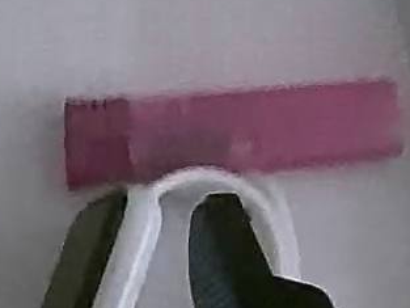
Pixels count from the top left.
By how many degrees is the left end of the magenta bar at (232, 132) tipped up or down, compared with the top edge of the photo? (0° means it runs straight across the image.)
down by 5 degrees

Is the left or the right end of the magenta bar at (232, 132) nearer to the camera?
left

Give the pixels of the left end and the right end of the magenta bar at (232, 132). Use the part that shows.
(63, 144) and (400, 116)

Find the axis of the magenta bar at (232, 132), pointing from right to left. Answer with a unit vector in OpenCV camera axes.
(-0.97, 0.07, -0.24)

